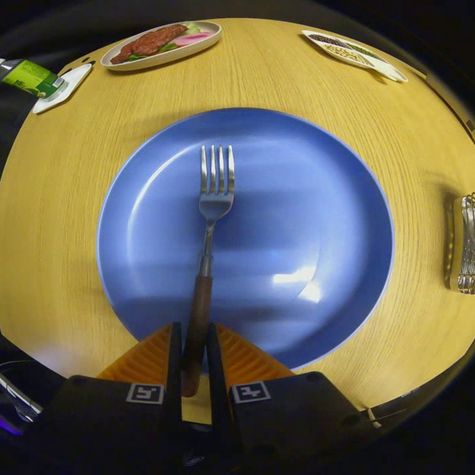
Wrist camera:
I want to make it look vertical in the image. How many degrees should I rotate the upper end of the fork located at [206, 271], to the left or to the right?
turn it left by 8°
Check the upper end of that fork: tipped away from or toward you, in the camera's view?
away
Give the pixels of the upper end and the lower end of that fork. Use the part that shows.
[222, 144] and [185, 396]
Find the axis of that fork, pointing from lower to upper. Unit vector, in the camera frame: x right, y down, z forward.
[0.08, -0.96, 0.28]
